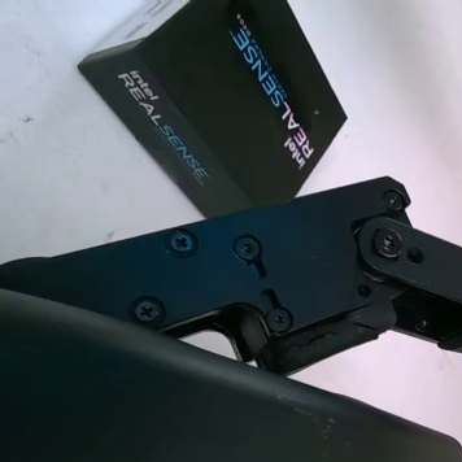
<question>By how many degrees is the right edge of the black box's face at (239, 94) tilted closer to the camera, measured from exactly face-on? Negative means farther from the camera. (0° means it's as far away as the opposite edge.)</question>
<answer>-44</answer>
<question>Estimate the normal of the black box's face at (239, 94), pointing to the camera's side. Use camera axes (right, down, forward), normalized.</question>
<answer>(0.67, 0.01, -0.74)</answer>
